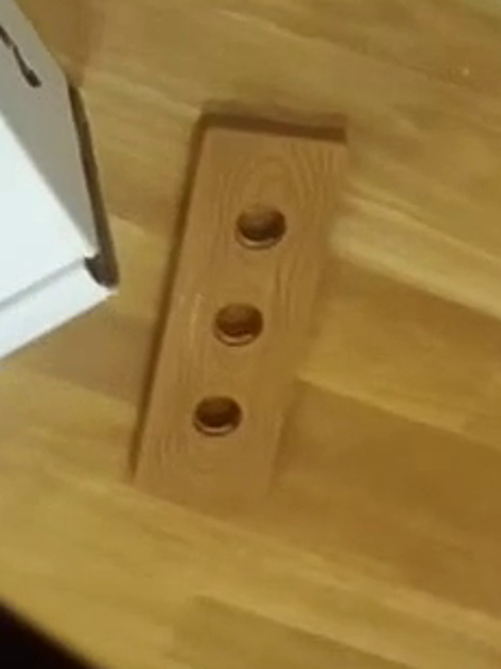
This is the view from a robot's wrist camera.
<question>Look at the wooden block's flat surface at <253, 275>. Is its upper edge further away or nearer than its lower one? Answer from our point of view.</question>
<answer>Nearer</answer>
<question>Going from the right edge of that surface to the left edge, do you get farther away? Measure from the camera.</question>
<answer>No</answer>
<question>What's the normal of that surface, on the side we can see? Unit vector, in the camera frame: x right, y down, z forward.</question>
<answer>x=0.13, y=0.51, z=-0.85</answer>
